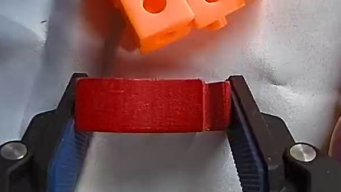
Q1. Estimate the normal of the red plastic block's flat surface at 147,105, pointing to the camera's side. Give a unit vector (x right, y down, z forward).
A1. [0.00, 0.00, -1.00]

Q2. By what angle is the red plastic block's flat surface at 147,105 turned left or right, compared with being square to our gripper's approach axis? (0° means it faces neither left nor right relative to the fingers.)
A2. 3° left

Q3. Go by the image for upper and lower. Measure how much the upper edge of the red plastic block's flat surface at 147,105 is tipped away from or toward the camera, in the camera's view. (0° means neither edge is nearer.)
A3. 2° toward

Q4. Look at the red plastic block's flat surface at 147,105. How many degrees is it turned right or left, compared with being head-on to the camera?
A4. 4° left

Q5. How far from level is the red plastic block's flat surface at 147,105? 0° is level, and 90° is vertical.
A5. 6°

